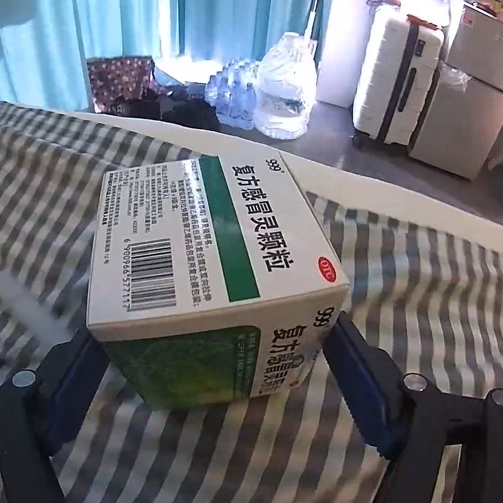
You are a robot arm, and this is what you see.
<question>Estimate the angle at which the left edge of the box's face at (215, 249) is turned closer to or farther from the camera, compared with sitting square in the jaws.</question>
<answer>4° farther</answer>
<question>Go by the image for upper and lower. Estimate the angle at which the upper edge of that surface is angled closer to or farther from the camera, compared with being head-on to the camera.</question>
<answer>39° farther</answer>
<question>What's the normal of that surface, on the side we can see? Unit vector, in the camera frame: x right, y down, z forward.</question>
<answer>(0.00, -0.62, -0.79)</answer>
